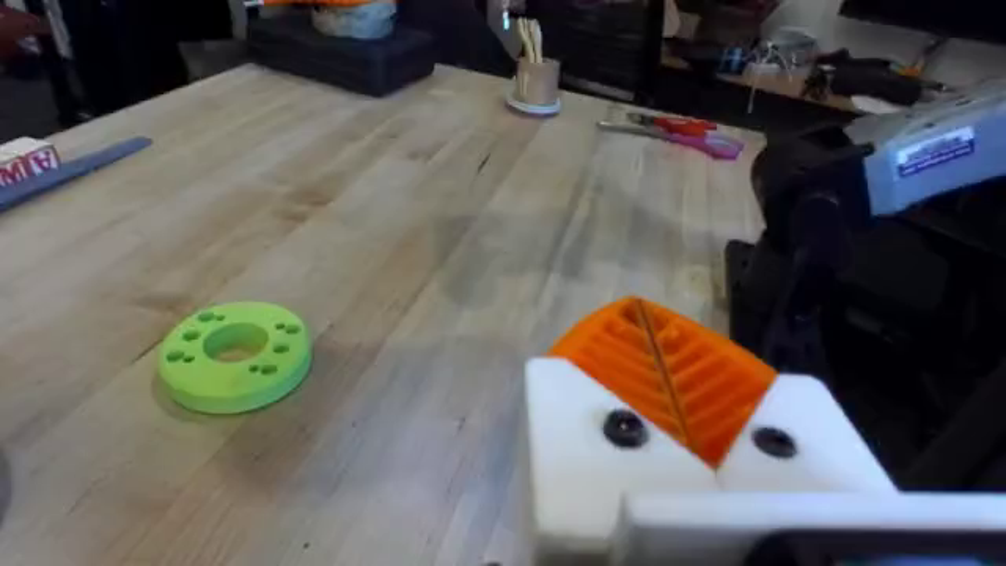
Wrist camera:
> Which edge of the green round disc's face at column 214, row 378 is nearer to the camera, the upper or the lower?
lower
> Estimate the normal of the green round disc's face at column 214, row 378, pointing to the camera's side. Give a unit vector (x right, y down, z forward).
[0.12, -0.80, -0.59]
